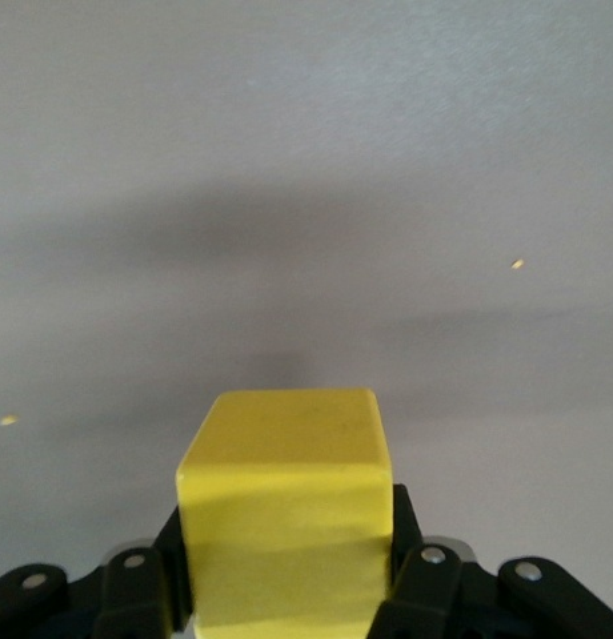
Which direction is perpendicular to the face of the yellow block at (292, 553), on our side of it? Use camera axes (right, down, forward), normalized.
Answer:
x=-0.08, y=0.20, z=-0.98
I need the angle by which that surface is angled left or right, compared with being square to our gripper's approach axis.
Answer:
Left by 3°
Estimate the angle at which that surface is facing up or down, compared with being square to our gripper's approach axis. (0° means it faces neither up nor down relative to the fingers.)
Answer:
Down by 5°
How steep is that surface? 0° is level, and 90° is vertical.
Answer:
7°
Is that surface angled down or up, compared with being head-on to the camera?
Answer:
Down
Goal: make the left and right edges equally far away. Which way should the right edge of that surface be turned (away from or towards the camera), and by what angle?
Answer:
Turn it away from the camera by 7°
